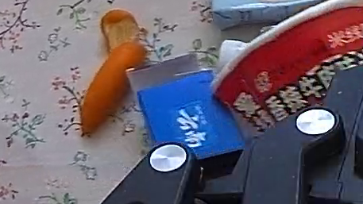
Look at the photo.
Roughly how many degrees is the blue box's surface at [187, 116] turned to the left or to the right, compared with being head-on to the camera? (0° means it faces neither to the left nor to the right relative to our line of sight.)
left by 12°

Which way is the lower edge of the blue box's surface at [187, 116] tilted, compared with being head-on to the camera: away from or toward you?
toward

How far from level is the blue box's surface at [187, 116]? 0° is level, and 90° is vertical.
3°

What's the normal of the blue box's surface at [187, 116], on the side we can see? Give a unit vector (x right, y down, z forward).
[-0.19, -0.50, -0.85]

